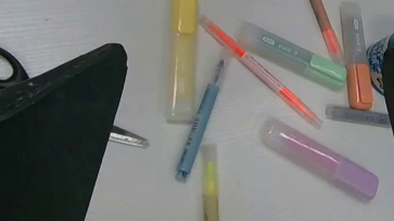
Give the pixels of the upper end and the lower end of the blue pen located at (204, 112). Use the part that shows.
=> (226, 50) and (180, 179)
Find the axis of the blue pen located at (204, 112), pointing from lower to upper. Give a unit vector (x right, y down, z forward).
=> [0.32, -0.89, 0.33]
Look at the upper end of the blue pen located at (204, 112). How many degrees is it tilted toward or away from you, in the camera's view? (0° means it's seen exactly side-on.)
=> Away by 20°
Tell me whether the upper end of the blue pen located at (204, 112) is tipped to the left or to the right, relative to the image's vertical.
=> Right
